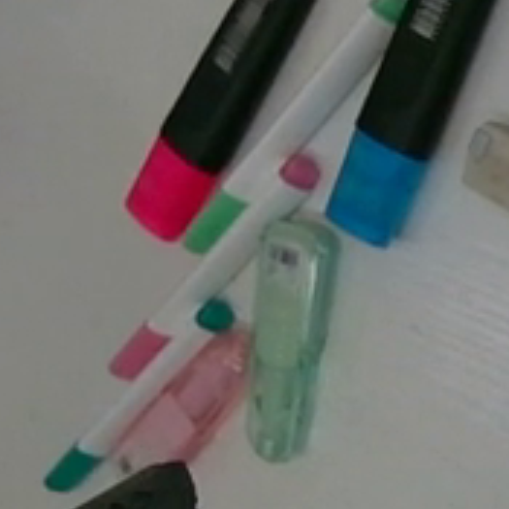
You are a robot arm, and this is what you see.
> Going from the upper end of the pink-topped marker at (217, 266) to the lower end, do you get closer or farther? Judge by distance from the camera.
farther
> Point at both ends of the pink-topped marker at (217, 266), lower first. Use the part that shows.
(117, 376) and (314, 159)
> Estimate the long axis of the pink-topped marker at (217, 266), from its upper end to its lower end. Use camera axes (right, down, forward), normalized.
[-0.56, 0.61, 0.56]
